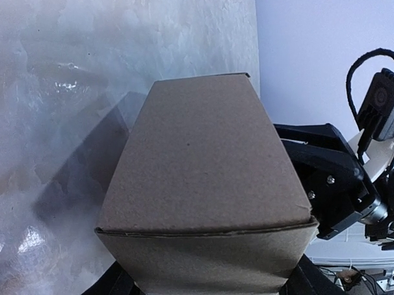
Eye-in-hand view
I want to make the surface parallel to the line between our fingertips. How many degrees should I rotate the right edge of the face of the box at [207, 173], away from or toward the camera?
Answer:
turn it away from the camera by 2°
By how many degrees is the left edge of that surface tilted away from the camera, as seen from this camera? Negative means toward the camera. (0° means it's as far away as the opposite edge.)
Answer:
4
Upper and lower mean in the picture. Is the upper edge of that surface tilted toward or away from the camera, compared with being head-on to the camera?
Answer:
away from the camera
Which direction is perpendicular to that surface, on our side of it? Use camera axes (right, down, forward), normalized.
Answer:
[-0.08, -0.77, -0.63]
